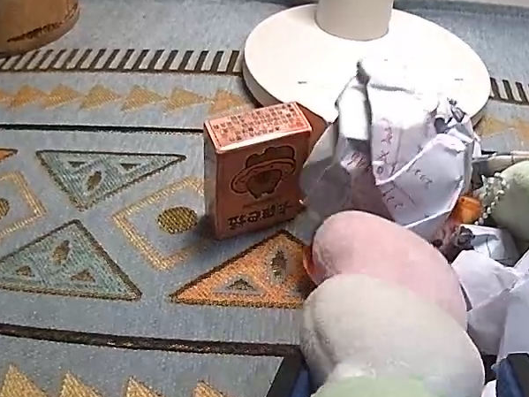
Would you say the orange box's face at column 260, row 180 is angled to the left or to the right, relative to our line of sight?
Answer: right
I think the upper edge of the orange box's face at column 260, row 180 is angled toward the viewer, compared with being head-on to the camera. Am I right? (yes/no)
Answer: yes
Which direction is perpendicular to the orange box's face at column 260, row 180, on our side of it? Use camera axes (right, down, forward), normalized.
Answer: x=0.37, y=0.71, z=-0.60
